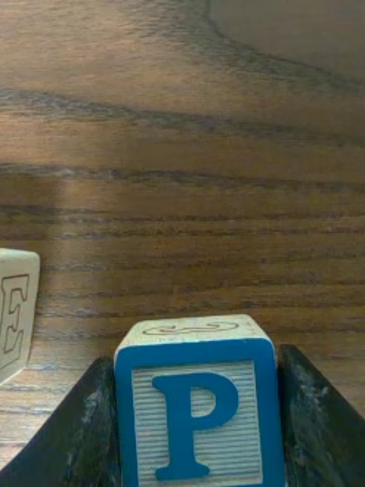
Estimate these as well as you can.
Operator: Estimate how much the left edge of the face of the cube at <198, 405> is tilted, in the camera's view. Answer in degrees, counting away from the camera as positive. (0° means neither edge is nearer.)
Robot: 0
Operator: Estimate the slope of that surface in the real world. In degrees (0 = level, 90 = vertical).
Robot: 4°
